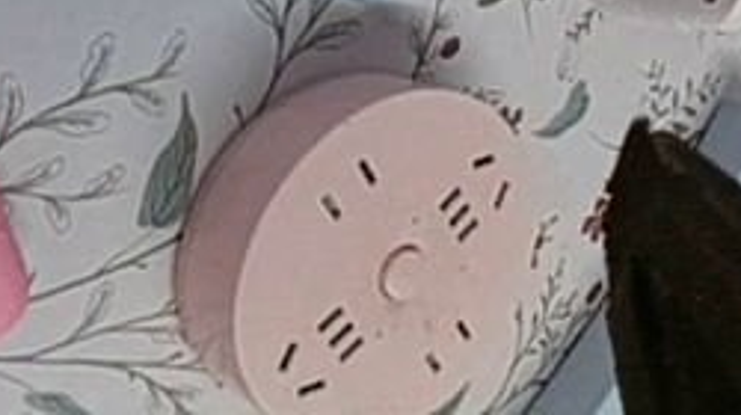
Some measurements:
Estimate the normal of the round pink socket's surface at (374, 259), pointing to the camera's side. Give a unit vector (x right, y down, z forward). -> [0.62, 0.27, -0.74]
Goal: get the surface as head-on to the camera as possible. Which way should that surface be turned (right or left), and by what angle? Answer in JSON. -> {"turn": "left", "degrees": 41}
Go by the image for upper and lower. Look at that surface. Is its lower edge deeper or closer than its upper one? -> deeper
